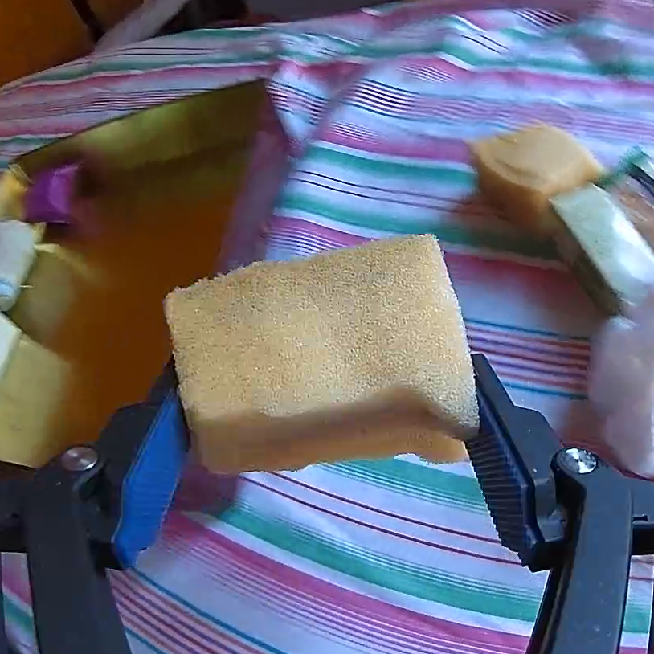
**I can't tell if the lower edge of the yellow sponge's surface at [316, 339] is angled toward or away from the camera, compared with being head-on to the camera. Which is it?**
toward

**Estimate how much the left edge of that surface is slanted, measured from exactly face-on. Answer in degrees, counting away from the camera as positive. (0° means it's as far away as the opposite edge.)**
8

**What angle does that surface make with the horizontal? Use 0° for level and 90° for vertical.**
9°

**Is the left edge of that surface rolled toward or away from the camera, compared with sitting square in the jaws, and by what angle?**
6° away

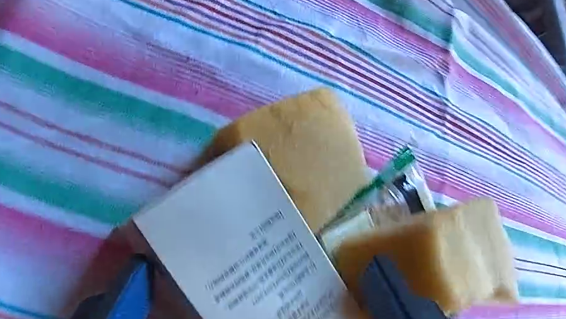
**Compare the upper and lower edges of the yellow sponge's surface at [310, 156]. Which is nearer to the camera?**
lower

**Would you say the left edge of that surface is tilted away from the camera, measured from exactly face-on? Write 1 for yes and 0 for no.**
0

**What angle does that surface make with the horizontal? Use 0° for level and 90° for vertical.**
6°

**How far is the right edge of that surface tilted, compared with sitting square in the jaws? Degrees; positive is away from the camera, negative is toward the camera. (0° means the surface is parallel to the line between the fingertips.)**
24

